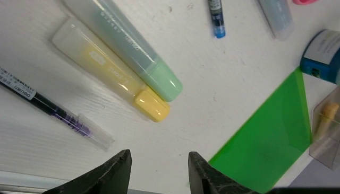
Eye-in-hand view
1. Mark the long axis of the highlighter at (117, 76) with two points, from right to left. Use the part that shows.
(165, 117) and (60, 27)
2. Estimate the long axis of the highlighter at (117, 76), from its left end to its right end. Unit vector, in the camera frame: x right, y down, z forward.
x=0.59, y=0.57, z=0.57
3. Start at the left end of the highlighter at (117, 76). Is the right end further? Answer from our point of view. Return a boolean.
true
